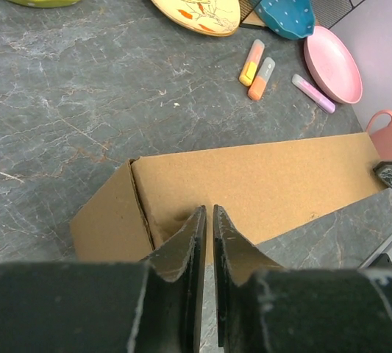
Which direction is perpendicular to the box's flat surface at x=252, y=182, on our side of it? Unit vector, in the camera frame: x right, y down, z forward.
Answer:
(0.48, -0.34, -0.81)
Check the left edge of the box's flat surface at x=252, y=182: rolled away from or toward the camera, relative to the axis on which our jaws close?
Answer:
toward
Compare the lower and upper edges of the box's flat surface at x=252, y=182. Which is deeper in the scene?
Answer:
upper
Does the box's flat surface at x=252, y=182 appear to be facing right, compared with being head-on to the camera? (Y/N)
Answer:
Y
